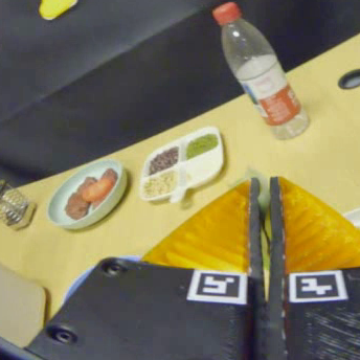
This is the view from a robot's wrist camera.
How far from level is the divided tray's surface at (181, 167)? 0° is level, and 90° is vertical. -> 1 degree
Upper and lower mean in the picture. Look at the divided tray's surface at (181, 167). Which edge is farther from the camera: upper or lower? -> upper
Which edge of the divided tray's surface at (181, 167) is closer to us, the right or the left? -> right
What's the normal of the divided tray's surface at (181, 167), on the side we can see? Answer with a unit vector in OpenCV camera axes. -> [-0.53, -0.64, -0.55]
